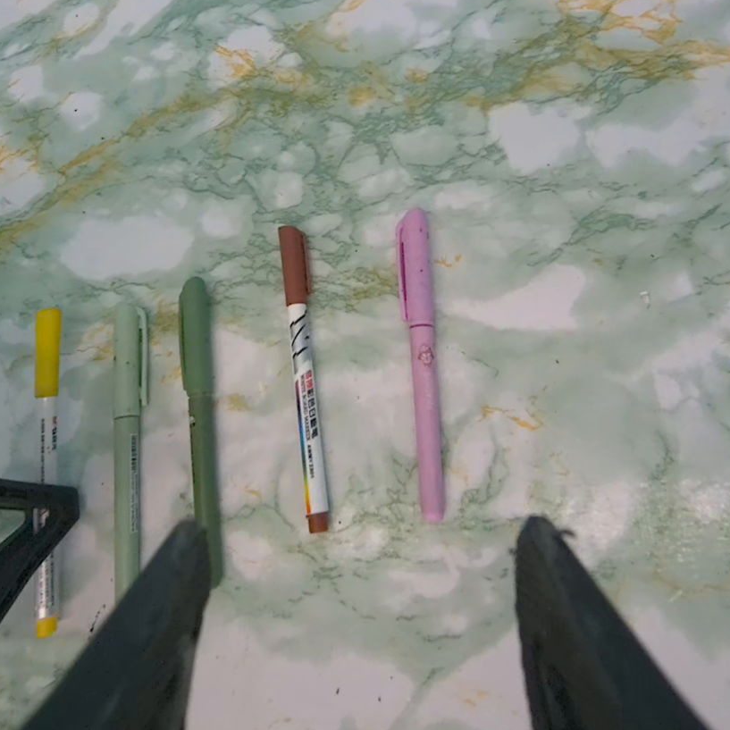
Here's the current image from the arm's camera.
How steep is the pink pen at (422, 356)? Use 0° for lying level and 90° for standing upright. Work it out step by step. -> Ends: upper (411, 209); lower (435, 521)
Axis, lower to upper (right, down, forward): [-0.04, -0.99, 0.15]
Up: [-0.20, -0.16, -0.97]
Result: 1 degree.
